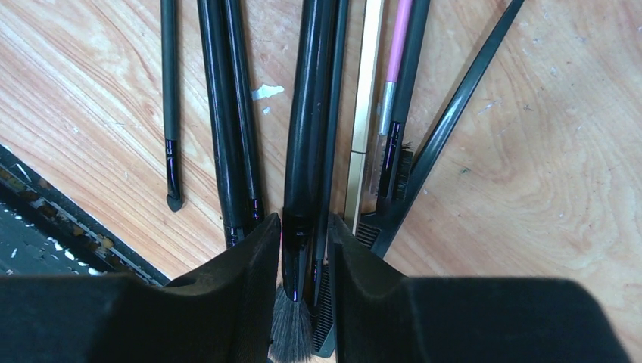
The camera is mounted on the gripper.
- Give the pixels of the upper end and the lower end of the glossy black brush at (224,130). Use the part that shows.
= (208,0) and (239,245)
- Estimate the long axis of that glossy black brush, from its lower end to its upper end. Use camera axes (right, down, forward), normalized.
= (-0.01, -0.91, -0.41)
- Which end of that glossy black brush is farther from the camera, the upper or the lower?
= The lower end
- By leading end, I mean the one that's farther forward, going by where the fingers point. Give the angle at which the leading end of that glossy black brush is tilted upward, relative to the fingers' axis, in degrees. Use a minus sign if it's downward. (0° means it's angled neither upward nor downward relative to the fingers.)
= 64
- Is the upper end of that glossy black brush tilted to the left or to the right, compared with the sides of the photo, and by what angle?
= To the left by 7°
